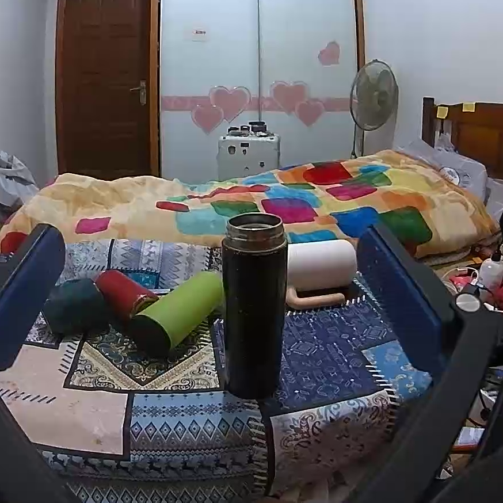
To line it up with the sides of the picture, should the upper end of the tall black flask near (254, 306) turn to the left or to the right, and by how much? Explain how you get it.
Ends: upper (254, 213); lower (252, 398)
Result: turn it to the left by 1°
